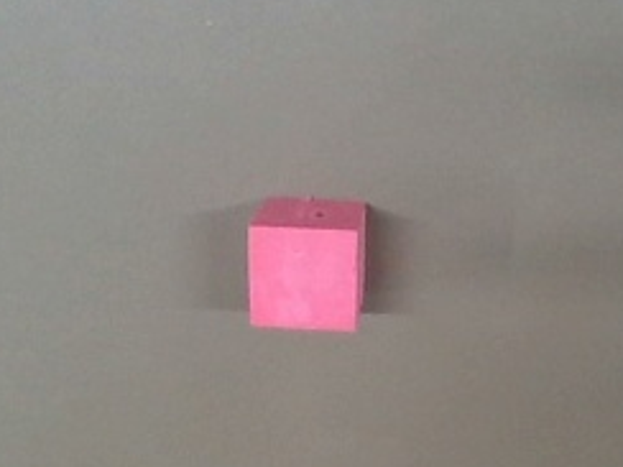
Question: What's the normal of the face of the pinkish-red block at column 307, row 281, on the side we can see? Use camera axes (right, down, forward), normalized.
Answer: x=-0.14, y=0.27, z=-0.95

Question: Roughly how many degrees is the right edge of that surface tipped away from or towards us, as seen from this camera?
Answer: 9 degrees towards us

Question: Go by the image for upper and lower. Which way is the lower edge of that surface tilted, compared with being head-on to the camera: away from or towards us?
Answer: away from us

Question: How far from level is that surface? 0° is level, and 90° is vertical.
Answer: 2 degrees

